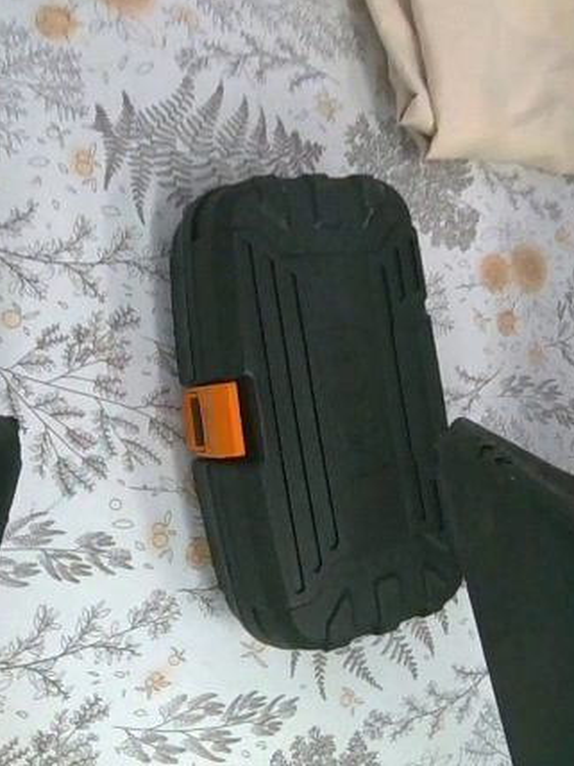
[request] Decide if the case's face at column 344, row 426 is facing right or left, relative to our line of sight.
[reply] right
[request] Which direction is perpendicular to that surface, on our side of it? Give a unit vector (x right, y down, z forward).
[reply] (0.52, -0.08, -0.85)
